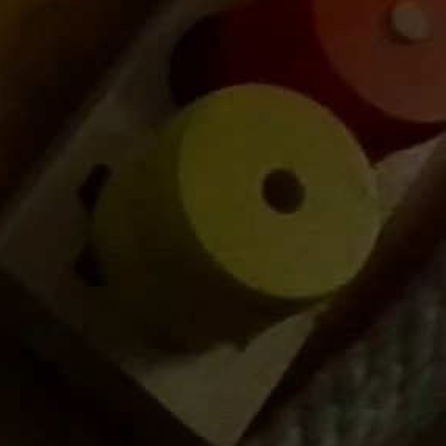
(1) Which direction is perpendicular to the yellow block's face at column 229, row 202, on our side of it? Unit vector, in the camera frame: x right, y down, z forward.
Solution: (0.63, -0.38, -0.67)
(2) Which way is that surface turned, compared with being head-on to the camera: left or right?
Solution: Right.
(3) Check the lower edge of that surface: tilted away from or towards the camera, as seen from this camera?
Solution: Towards.
